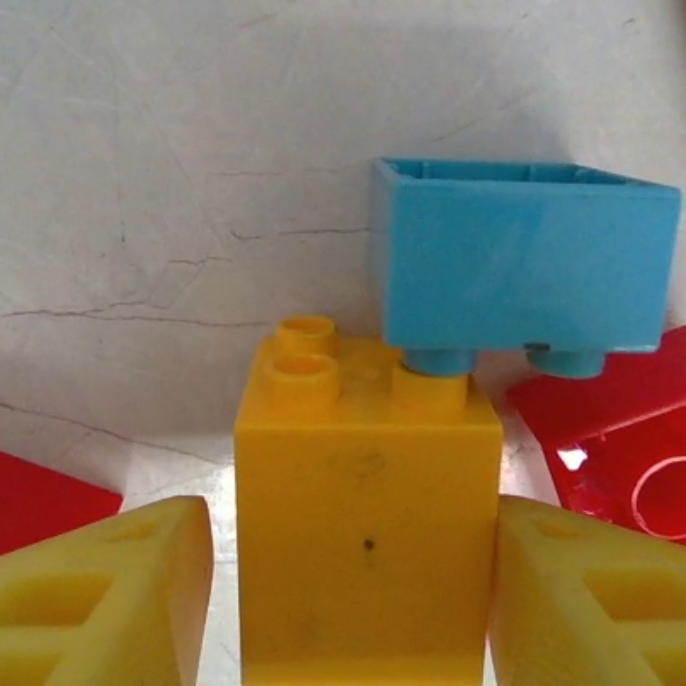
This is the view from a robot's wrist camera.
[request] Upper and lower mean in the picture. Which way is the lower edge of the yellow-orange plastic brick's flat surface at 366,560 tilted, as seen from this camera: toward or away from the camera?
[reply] away
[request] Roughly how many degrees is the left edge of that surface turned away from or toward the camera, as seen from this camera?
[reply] toward by 5 deg
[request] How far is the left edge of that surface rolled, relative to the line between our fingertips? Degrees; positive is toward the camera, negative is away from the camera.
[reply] 2
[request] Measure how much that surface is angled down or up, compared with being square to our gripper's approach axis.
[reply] up by 13 deg
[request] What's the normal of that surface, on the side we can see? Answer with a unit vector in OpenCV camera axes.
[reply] (0.04, 0.31, -0.95)
